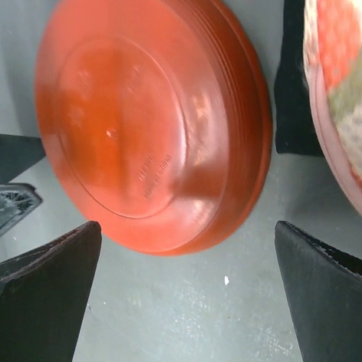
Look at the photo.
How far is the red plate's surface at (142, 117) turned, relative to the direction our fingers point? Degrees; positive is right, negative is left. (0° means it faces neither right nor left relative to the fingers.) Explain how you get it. Normal (right, down, forward): x=-0.56, y=0.32, z=-0.77
Fingers: x=0.03, y=-0.75, z=0.66
Result: -35
